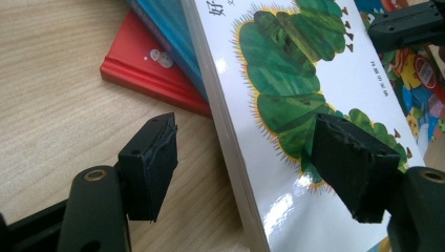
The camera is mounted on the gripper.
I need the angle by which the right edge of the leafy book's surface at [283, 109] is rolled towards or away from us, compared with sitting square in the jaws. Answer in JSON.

{"direction": "away", "degrees": 24}

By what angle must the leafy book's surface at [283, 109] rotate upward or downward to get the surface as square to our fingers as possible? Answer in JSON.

{"turn": "down", "degrees": 34}

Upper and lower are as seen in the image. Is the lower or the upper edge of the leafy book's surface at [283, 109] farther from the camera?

upper

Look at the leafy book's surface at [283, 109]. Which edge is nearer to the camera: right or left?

left

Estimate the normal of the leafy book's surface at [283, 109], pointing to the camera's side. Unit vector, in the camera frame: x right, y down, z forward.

[0.40, -0.26, -0.88]

